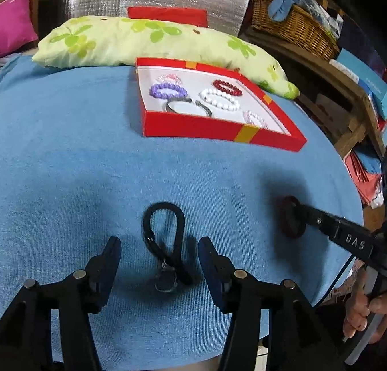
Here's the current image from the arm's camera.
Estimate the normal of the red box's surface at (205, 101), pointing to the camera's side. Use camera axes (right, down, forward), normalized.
[0.28, -0.56, -0.78]
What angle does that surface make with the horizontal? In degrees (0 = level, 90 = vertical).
1°.
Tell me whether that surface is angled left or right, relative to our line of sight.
Right.
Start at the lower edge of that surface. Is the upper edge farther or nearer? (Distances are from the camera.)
Farther.
